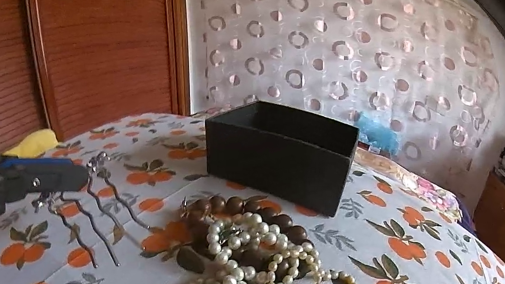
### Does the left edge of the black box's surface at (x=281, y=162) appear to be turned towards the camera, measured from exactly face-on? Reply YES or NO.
NO

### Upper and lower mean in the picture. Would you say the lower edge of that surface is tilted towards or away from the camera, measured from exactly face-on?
away

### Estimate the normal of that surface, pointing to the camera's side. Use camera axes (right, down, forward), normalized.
x=-0.39, y=0.27, z=-0.88

